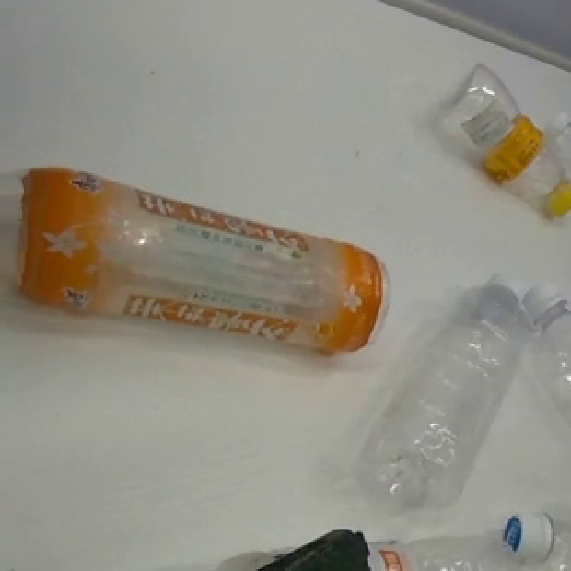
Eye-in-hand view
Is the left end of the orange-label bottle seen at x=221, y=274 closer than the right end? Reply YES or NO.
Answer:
YES
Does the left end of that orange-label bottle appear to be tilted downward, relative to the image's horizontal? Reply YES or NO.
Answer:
NO
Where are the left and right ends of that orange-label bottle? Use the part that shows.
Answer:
x=16, y=226 and x=384, y=312
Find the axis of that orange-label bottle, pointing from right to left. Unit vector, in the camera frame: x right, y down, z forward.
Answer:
(-0.92, -0.20, -0.33)
